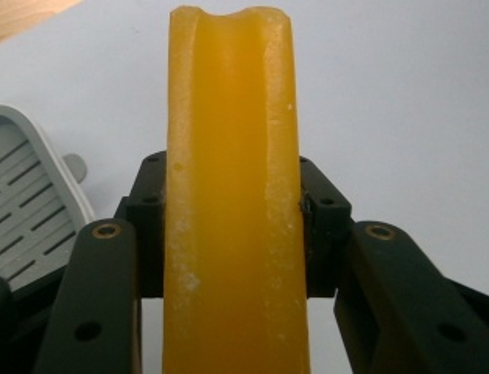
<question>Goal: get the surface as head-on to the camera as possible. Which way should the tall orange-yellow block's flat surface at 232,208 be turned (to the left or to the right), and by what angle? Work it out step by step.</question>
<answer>Normal (right, down, forward): (0.13, -0.23, -0.96)
Result: turn it to the left by 6 degrees</answer>
